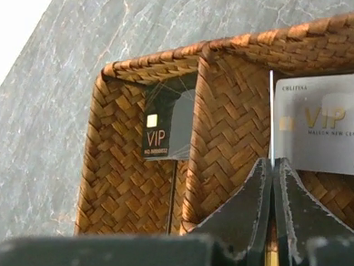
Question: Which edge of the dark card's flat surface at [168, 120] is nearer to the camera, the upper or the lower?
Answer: the lower edge

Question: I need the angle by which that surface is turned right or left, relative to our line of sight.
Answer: left by 54 degrees

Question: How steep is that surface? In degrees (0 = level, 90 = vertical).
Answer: 1 degree

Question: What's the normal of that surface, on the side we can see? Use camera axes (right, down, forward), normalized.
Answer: (-0.79, -0.14, -0.60)

